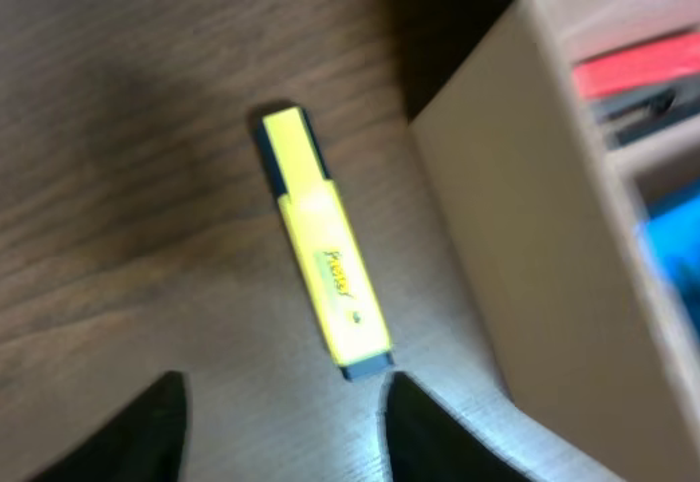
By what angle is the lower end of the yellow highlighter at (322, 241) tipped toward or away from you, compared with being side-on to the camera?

away from me by 1°

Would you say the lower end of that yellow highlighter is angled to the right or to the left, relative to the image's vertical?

to the right

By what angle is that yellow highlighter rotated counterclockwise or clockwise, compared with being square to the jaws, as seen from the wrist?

counterclockwise by 22°

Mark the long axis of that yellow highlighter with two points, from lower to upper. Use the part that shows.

(368, 374) and (277, 111)

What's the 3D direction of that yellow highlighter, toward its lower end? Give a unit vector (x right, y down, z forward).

[0.32, 0.95, 0.03]

